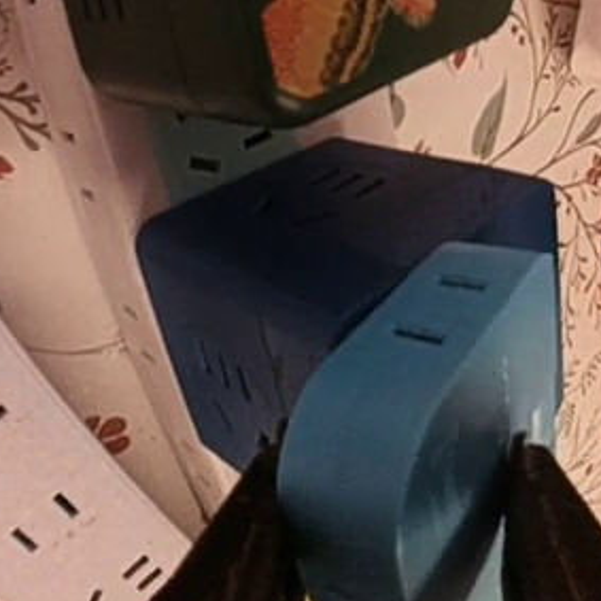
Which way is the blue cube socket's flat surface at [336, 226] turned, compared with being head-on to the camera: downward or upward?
upward

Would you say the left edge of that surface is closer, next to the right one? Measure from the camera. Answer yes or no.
no

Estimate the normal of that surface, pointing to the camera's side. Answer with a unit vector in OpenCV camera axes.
x=-0.19, y=-0.81, z=-0.55

